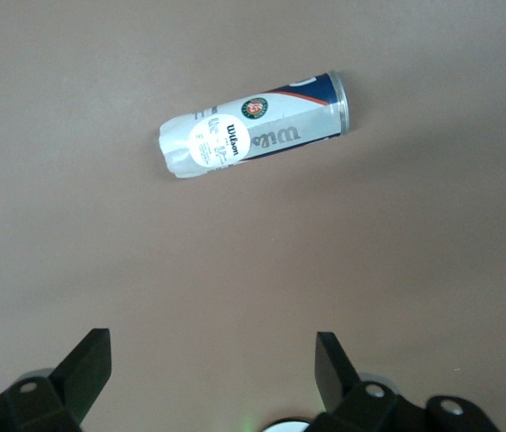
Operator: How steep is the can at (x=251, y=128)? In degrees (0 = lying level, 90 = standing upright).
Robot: 0 degrees
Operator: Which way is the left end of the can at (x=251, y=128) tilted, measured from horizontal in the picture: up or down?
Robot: Down
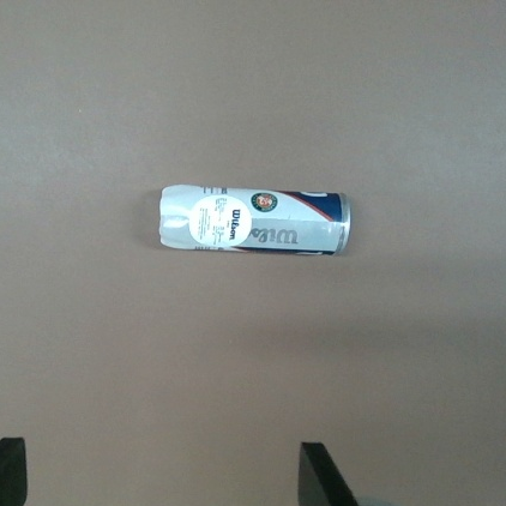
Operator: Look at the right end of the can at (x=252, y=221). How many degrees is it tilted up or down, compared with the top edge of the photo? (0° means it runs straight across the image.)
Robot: 3 degrees down
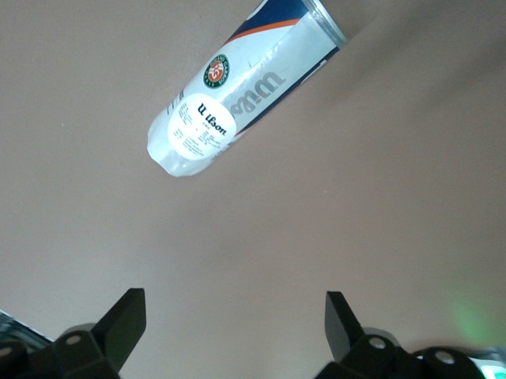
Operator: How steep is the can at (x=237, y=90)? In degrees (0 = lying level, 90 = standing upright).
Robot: 0 degrees
